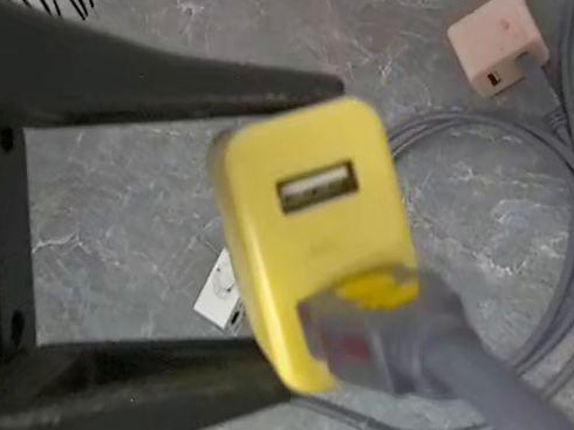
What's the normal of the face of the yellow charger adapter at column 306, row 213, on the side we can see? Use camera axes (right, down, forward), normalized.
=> [0.10, 0.03, -0.99]
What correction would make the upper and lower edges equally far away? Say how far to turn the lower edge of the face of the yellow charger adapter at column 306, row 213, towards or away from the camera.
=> Turn it towards the camera by 2°
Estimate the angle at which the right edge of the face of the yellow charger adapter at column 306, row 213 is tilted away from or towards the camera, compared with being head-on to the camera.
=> Away from the camera by 7°
